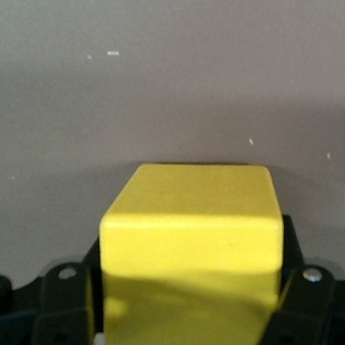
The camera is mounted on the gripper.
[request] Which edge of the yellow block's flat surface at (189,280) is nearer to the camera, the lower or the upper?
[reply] upper
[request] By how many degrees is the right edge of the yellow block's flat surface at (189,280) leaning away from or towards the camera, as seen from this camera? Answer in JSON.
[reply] {"direction": "towards", "degrees": 6}
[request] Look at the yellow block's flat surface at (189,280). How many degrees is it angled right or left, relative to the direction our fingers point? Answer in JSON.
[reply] {"direction": "none", "degrees": 0}
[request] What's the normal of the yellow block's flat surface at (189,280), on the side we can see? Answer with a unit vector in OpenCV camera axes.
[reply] [-0.13, 0.30, -0.95]
